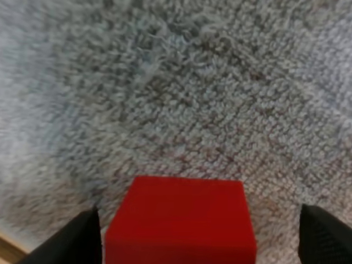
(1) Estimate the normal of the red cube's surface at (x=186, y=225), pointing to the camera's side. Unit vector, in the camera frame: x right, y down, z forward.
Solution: (0.02, -0.94, -0.34)
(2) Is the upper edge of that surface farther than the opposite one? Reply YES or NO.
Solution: YES
